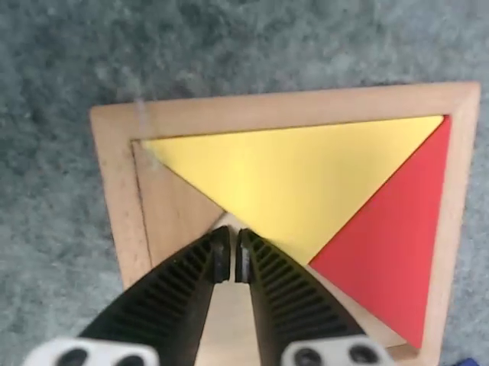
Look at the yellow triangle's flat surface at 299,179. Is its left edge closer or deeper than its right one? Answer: closer
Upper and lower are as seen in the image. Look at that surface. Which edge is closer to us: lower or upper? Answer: upper
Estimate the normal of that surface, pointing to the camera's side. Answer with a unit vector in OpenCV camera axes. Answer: [0.14, 0.31, -0.94]
